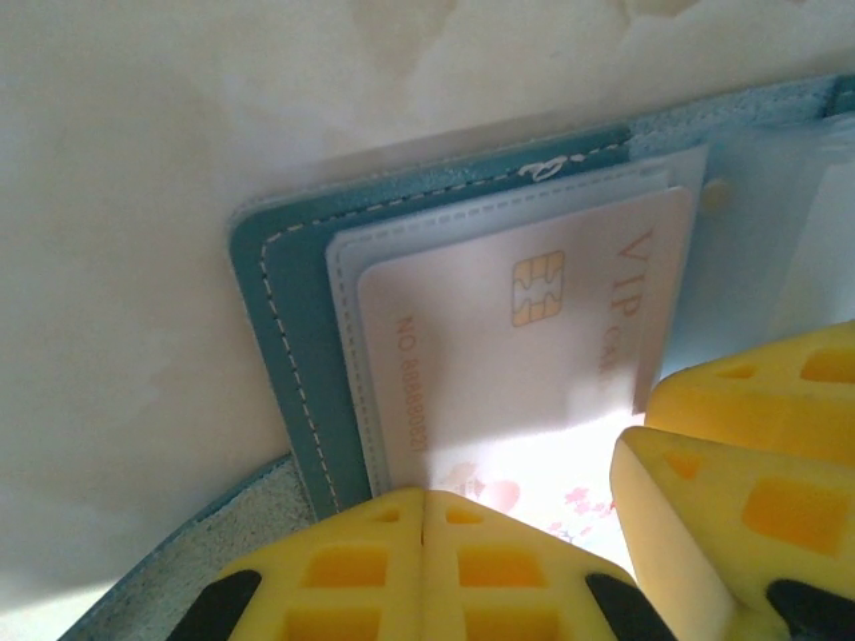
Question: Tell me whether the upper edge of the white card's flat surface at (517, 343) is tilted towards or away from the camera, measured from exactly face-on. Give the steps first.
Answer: Normal (right, down, forward): [0.38, 0.47, -0.80]
Result: Towards the camera.

